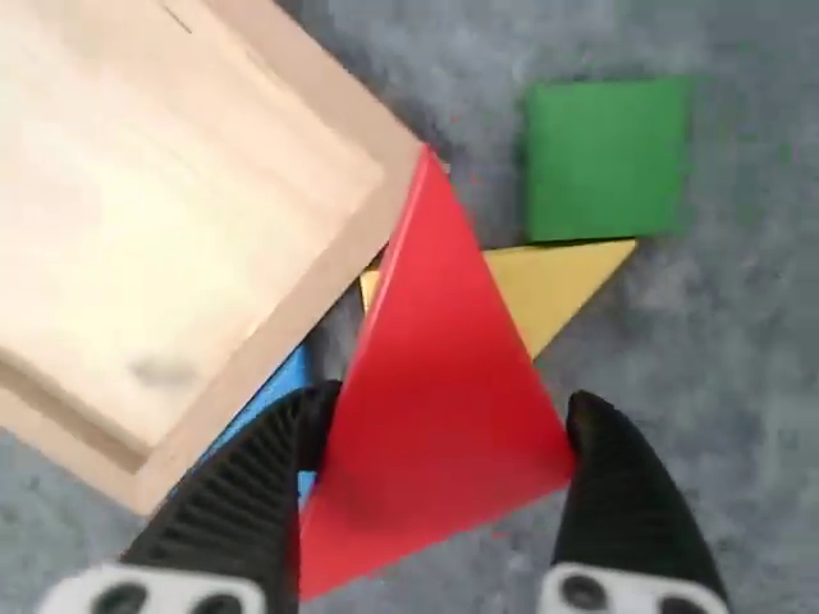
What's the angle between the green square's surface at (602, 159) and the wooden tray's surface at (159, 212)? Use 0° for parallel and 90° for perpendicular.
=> 2°
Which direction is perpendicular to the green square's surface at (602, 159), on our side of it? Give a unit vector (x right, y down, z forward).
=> x=0.04, y=0.26, z=-0.96
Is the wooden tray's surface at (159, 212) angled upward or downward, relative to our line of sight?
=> down
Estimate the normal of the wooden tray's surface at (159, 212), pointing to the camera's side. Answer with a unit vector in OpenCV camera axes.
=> x=0.05, y=0.30, z=-0.95
